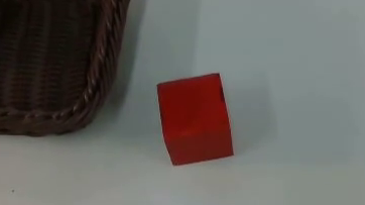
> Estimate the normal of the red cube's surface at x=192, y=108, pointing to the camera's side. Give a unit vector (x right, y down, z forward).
[-0.13, -0.51, -0.85]
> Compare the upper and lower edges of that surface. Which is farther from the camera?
The upper edge
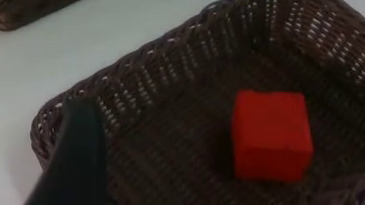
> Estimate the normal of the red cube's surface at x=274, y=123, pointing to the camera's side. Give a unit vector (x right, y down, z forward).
[0.05, -0.55, -0.84]
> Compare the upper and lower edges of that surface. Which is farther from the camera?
The upper edge
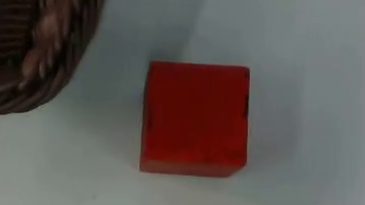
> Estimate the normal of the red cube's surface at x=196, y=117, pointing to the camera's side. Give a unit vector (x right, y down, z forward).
[0.11, -0.27, -0.96]
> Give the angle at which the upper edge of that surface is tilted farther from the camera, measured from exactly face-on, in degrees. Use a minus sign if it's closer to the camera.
14
